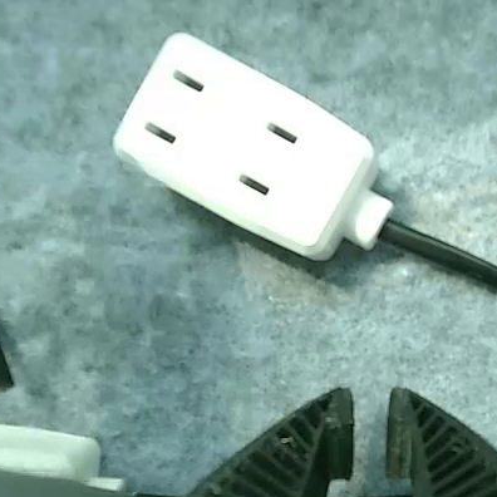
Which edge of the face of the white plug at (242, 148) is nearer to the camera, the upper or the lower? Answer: The lower edge
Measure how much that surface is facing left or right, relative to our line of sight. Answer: Left by 17 degrees
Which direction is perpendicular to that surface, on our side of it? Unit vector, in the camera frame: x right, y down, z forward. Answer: [-0.28, -0.09, -0.95]
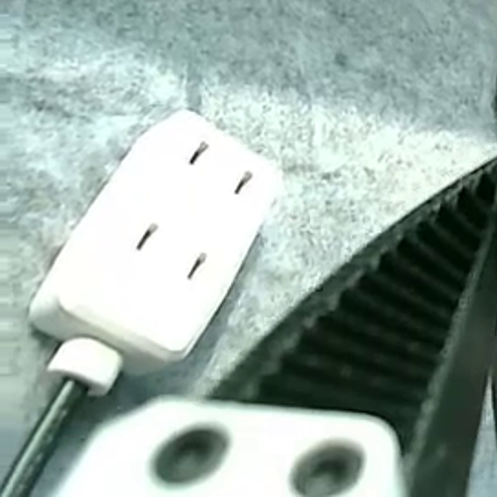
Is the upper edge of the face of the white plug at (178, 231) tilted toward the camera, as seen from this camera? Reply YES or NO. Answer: NO
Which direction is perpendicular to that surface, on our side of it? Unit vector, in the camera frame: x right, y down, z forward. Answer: [0.48, -0.24, -0.84]
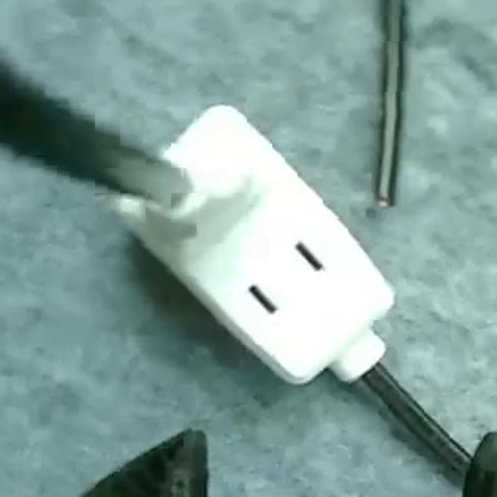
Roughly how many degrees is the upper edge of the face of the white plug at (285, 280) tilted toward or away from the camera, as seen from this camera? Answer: Toward the camera by 7 degrees
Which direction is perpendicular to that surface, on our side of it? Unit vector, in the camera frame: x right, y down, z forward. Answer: [0.04, 0.08, -1.00]
